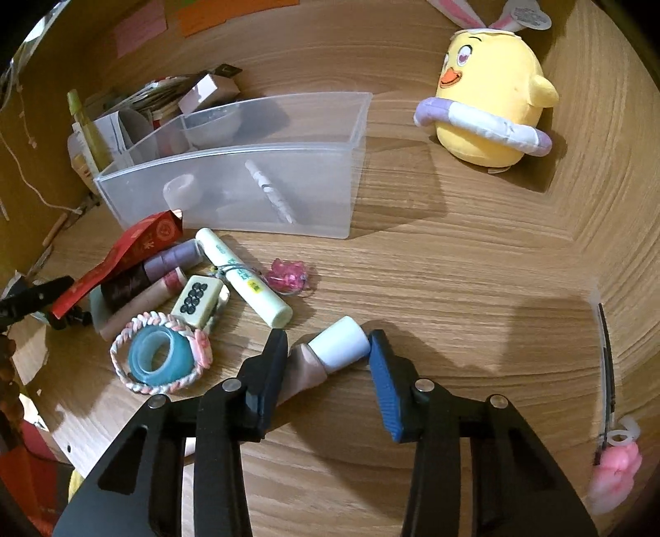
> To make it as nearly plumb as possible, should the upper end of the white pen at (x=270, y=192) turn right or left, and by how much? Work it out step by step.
Ends: upper (x=246, y=160); lower (x=295, y=224)
Axis, lower to upper (right, down, forward): [-0.43, -0.58, -0.69]
Up: [-0.07, -0.65, -0.76]
Result: turn it 20 degrees right
